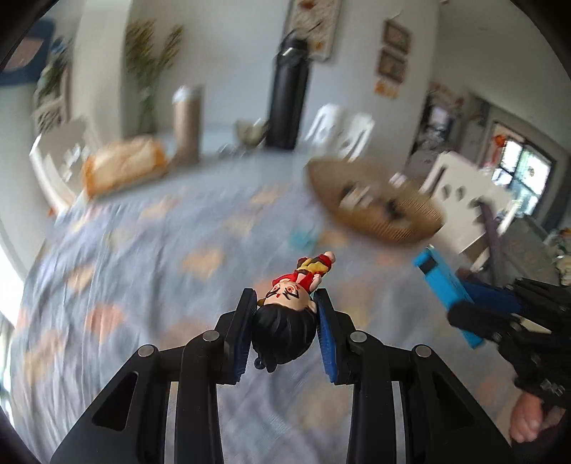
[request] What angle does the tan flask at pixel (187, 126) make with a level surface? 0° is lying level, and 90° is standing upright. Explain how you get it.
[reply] Ends: lower (189, 167); upper (187, 85)
Axis, upper to lower (right, down, forward): (-0.12, 0.80, 0.59)
Up: (0.16, -0.79, -0.59)
Result: 88°
